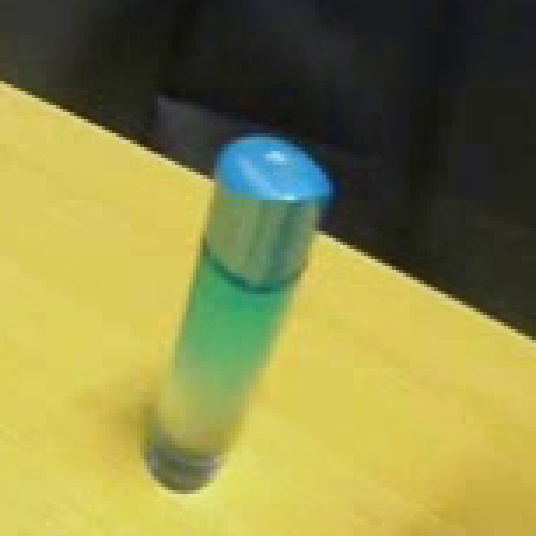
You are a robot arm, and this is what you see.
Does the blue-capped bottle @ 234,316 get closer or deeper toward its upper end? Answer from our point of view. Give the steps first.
Ends: upper 284,139; lower 172,490
Axis, lower to upper (right, down, forward): (0.23, -0.81, -0.54)
Result: closer
